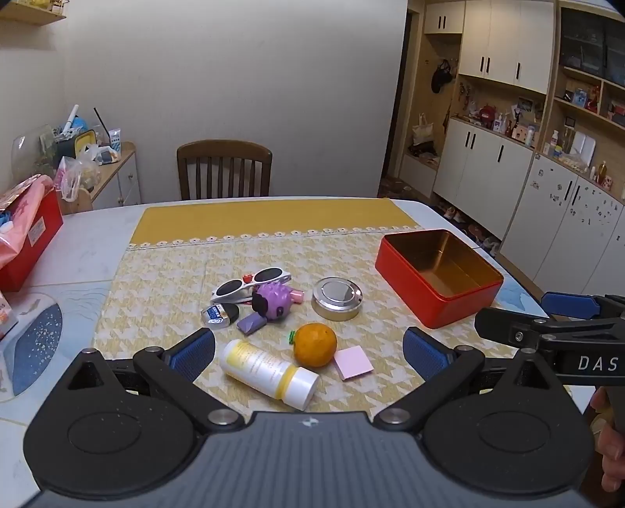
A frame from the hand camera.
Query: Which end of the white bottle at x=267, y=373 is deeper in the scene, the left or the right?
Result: the left end
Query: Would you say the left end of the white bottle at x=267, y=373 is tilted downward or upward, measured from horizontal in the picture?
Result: upward
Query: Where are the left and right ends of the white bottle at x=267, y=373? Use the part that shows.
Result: x=223, y=349 and x=312, y=395
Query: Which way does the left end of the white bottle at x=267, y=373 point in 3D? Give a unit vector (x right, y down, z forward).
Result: x=-0.90, y=-0.32, z=0.29
